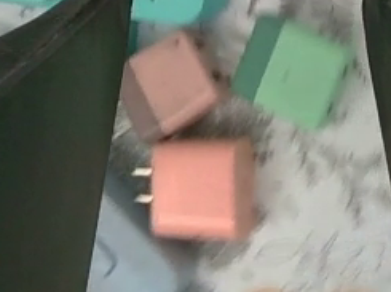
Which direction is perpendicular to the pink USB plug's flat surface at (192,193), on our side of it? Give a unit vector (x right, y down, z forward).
(-0.41, 0.10, -0.91)

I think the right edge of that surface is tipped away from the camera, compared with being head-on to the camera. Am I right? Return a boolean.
False

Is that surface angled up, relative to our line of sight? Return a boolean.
False

